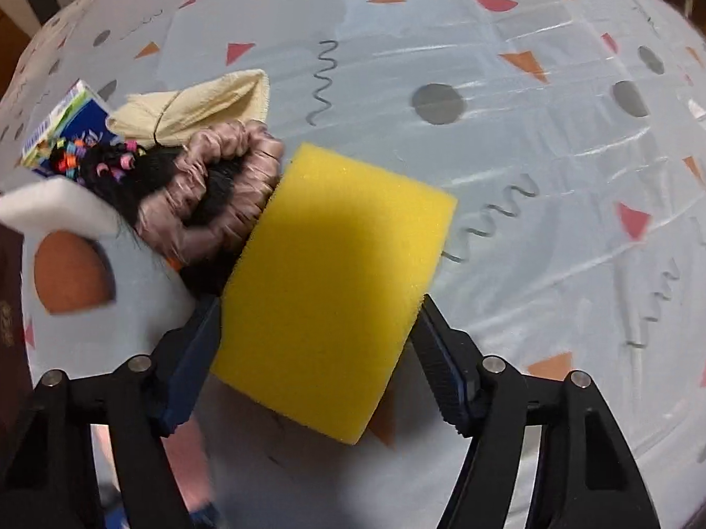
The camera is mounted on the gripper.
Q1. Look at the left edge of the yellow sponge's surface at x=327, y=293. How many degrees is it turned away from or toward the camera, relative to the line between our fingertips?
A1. away from the camera by 9°

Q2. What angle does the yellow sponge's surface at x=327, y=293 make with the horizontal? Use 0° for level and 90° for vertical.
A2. 4°

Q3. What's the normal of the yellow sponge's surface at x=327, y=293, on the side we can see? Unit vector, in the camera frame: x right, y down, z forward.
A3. [-0.03, -0.18, -0.98]

